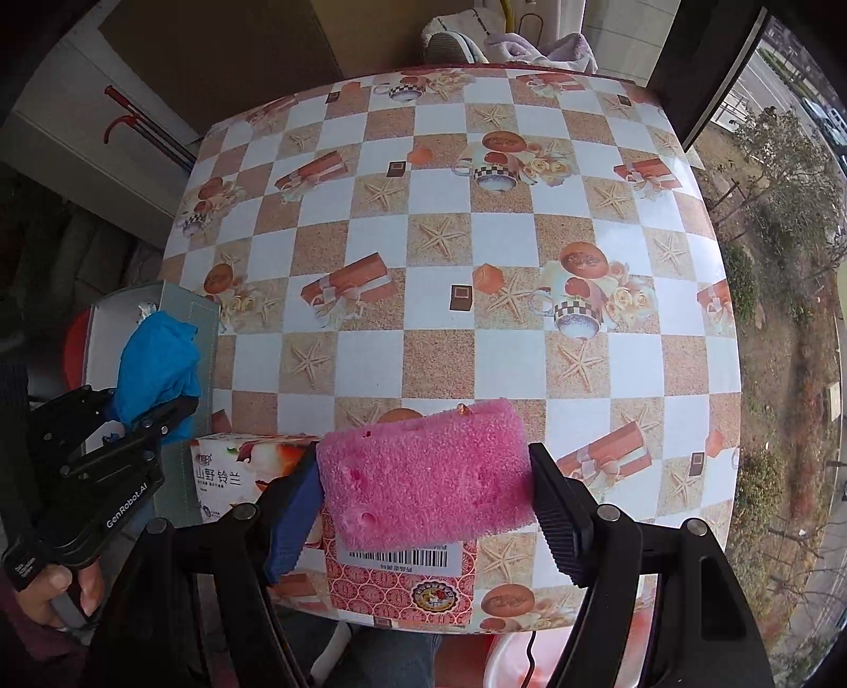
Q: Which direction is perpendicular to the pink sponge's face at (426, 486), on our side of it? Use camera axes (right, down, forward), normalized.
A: (-0.04, -0.12, -0.99)
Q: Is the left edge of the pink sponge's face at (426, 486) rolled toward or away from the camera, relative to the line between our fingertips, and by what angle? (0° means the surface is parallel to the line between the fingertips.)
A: Away from the camera by 2°.
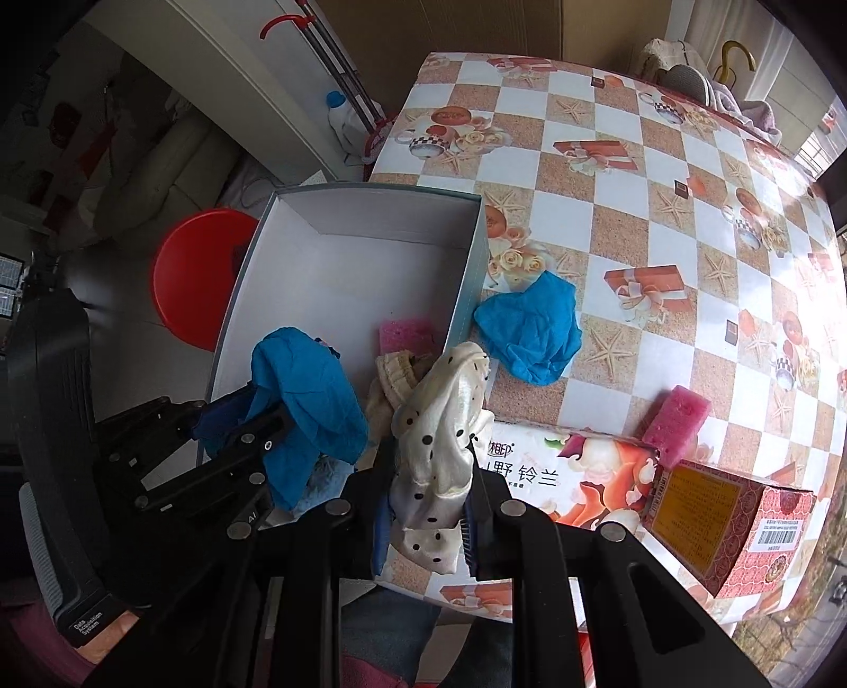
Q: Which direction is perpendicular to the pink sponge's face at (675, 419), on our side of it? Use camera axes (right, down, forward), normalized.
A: (-0.72, -0.54, -0.45)
